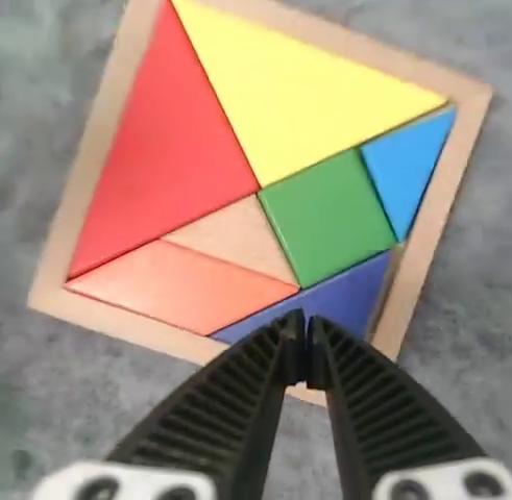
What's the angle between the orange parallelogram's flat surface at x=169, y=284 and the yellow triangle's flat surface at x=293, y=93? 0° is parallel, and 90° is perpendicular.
1 deg

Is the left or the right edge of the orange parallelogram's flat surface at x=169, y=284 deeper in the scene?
Left

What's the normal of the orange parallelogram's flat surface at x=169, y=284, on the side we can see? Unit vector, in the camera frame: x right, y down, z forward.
[-0.15, -0.01, -0.99]

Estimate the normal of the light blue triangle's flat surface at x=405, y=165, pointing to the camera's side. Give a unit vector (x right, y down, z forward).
[-0.12, 0.02, -0.99]

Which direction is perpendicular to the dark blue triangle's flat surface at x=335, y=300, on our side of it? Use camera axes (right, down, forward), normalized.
[-0.14, 0.04, -0.99]

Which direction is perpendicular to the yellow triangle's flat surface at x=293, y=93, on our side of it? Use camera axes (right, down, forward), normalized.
[-0.14, 0.01, -0.99]

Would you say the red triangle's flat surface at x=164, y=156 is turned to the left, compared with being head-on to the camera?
Yes

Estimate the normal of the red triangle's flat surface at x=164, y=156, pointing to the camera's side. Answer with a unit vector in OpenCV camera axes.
[-0.19, 0.01, -0.98]

